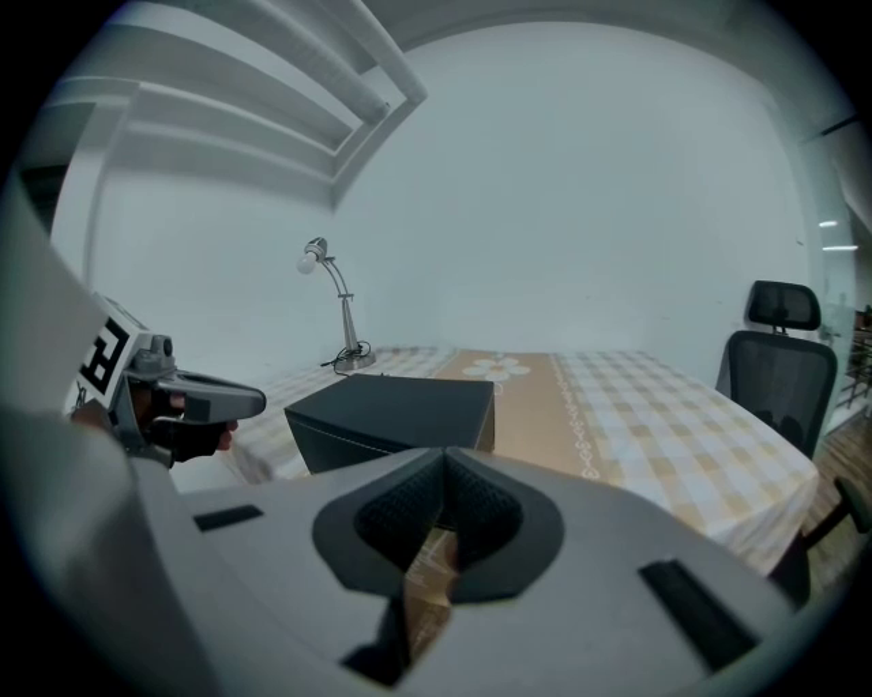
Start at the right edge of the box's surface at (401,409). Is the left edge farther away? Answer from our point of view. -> yes
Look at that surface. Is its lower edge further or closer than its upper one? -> closer
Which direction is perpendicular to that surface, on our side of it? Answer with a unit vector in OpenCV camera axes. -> [-0.12, -0.96, -0.24]
